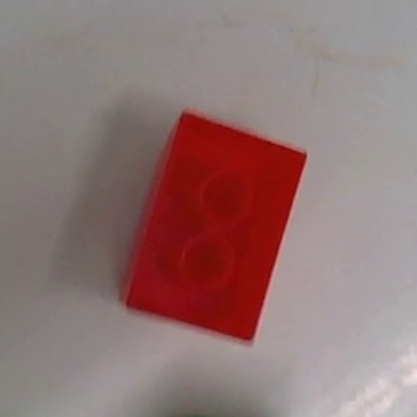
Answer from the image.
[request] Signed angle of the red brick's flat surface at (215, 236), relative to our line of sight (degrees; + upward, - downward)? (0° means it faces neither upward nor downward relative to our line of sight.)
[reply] -4
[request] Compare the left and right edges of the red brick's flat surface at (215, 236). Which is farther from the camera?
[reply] Right.
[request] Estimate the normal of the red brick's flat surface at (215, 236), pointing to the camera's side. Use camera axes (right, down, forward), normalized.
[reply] x=0.17, y=0.02, z=-0.98
